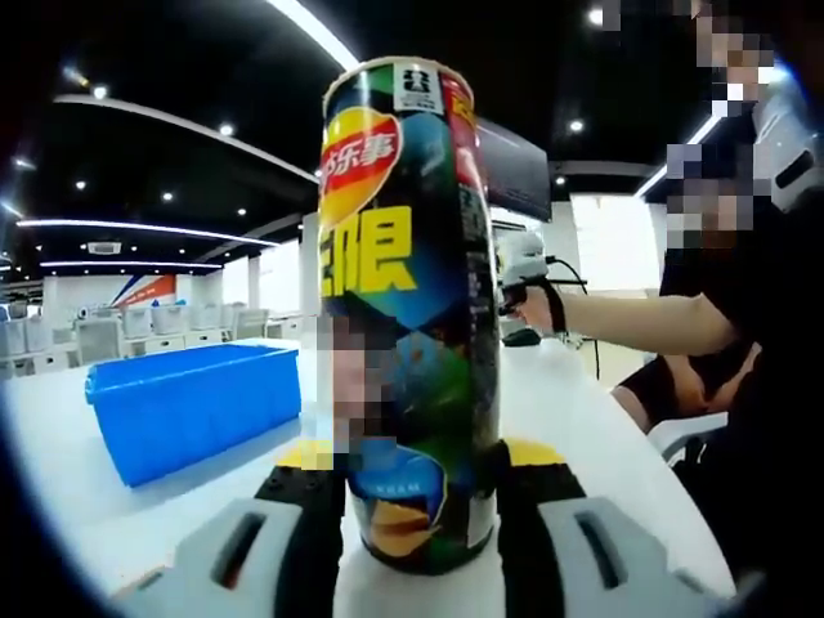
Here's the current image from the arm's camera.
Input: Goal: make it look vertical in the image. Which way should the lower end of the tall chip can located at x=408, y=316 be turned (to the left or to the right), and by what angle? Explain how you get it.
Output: Ends: lower x=426, y=574; upper x=399, y=57
Result: Turn it to the left by 3°.
